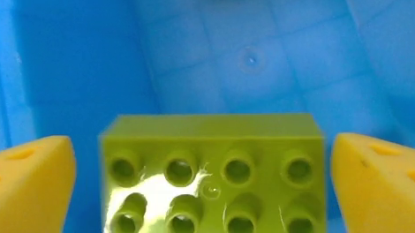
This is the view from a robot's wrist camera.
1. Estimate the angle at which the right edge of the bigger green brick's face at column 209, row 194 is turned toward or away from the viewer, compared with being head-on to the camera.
Toward by 4 degrees.
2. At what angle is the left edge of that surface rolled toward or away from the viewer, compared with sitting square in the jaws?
Away by 5 degrees.
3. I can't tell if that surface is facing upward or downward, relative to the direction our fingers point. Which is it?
Up.
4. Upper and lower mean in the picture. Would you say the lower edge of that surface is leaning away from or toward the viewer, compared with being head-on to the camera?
Away.
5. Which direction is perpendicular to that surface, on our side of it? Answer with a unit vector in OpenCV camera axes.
x=-0.06, y=0.34, z=-0.94
